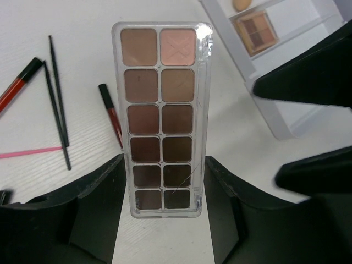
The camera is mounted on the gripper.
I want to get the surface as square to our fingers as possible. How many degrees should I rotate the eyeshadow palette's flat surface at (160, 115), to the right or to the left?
turn it left by 5 degrees
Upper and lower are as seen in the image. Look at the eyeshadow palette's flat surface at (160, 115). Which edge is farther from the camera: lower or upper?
lower
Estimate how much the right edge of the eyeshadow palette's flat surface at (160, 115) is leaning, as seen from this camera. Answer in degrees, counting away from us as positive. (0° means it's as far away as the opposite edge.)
1
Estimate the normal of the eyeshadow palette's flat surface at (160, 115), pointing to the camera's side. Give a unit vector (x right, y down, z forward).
x=0.08, y=0.36, z=-0.93
